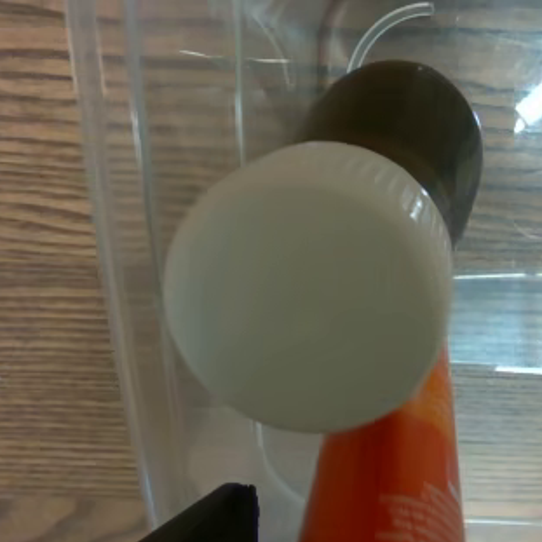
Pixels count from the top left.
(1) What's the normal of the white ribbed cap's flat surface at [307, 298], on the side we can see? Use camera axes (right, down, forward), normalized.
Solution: x=-0.27, y=0.27, z=-0.92
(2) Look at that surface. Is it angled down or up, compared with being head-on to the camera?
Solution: Down.
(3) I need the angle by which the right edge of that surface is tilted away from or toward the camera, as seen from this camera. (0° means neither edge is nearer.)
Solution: 13 deg toward the camera.
